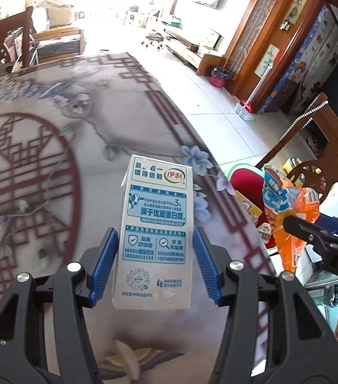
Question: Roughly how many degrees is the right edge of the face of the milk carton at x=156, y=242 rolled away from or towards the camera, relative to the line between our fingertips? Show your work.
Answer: Normal (right, down, forward): (0.32, -0.35, -0.88)
Line between the fingertips: (1.00, 0.00, 0.08)
Result: away from the camera by 14 degrees

